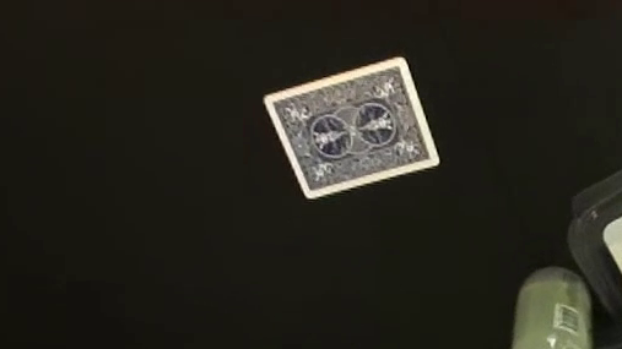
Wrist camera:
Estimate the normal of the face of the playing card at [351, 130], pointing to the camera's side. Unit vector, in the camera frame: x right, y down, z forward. x=-0.27, y=0.31, z=-0.91
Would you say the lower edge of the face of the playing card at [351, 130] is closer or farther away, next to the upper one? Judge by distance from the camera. Farther away.
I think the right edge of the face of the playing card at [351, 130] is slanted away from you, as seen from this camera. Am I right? No.
